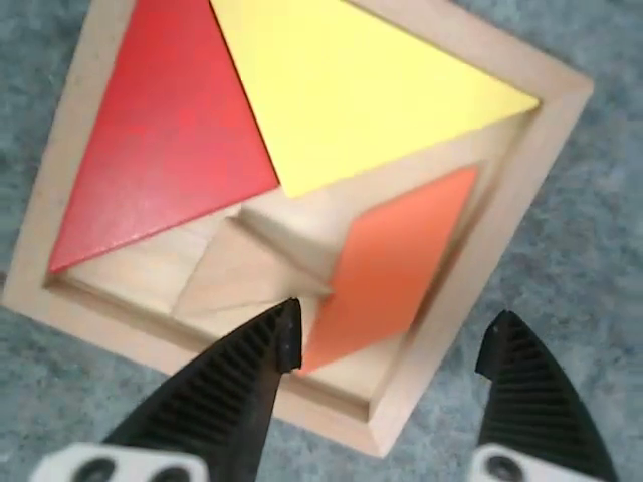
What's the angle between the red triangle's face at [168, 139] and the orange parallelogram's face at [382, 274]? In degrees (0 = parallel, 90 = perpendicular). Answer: 2 degrees.
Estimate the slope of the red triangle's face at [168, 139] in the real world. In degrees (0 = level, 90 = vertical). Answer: 1 degree.
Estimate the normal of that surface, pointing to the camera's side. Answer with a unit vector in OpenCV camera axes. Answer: (-0.02, 0.22, -0.98)
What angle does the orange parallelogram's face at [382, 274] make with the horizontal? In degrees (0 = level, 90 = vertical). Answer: 2 degrees.
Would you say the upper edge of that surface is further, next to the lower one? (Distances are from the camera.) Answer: No.
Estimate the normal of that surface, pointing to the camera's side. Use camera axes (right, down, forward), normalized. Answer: (-0.02, 0.25, -0.97)
